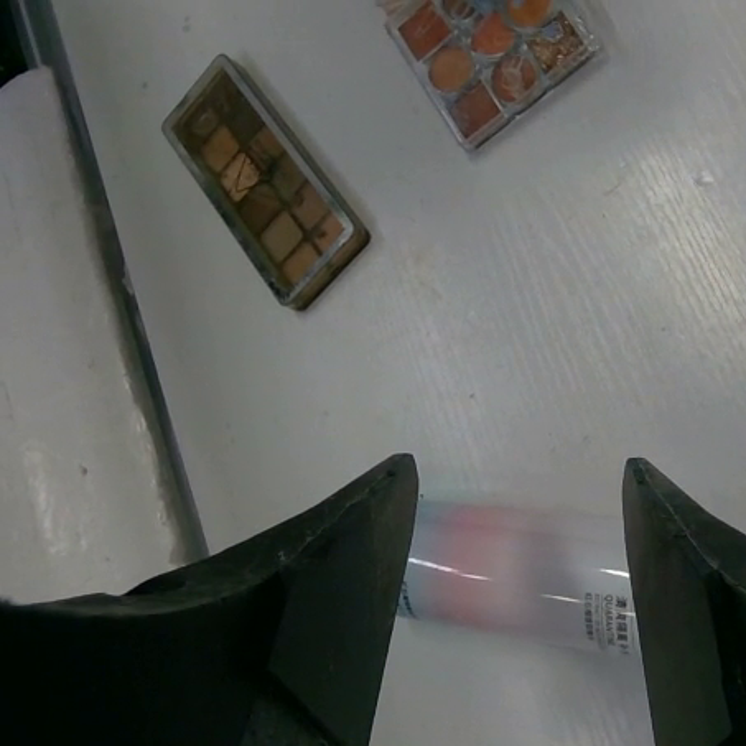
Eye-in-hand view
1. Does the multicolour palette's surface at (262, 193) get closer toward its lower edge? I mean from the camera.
yep
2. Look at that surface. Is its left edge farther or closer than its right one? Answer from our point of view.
farther
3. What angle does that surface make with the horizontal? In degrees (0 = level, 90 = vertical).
0°
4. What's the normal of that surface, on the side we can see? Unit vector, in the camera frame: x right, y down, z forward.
(-0.55, -0.09, -0.83)
